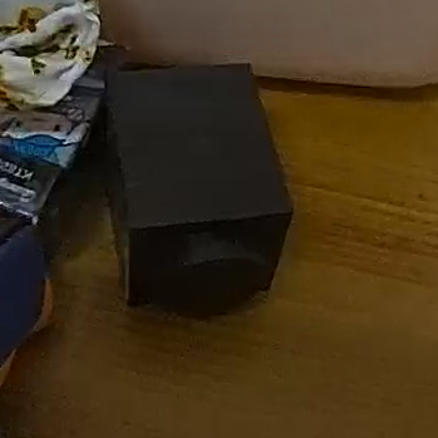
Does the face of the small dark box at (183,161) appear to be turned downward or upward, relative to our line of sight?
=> Up.
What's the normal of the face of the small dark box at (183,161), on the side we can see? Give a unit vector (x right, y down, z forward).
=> x=0.11, y=-0.55, z=-0.83
